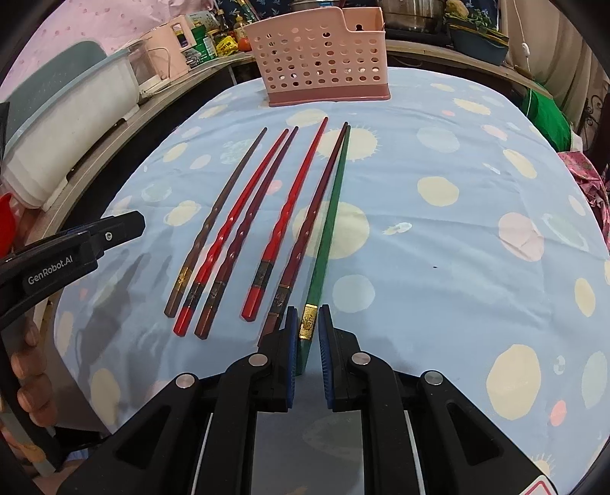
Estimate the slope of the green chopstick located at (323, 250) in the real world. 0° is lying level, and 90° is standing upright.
1 degree
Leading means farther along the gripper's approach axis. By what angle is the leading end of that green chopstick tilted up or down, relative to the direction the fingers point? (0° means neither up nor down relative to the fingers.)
Up by 45 degrees
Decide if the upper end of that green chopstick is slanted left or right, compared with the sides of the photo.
Right
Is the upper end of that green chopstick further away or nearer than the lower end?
Further away
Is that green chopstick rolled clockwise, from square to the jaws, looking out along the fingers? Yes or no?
Yes
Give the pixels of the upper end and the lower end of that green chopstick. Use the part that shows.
(348, 125) and (295, 375)
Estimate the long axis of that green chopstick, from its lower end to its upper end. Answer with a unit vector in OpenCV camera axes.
(0.22, -0.83, 0.52)
